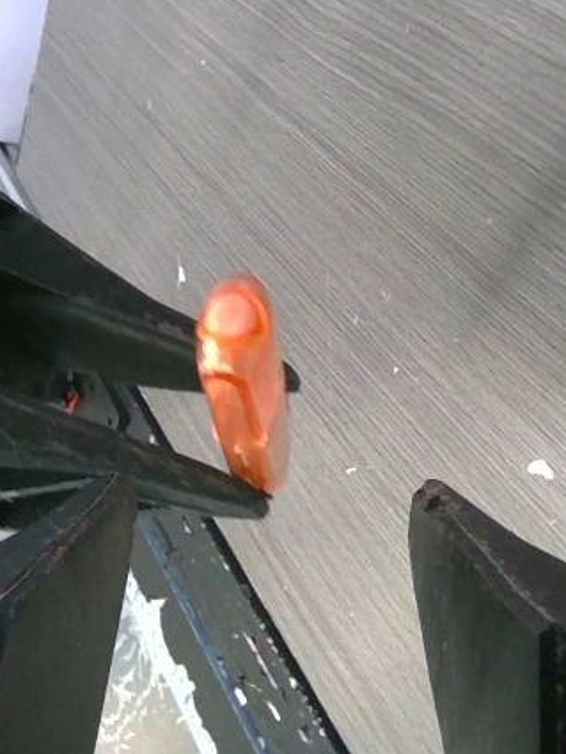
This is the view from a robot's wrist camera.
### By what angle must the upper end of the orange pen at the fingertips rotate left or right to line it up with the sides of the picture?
Turn it right by 10 deg.

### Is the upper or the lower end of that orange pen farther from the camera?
Lower.

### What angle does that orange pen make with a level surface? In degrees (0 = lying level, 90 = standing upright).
31 deg.

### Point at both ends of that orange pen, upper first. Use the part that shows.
(225, 277) and (265, 494)

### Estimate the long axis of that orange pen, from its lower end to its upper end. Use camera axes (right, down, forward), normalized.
[-0.07, -0.61, -0.79]

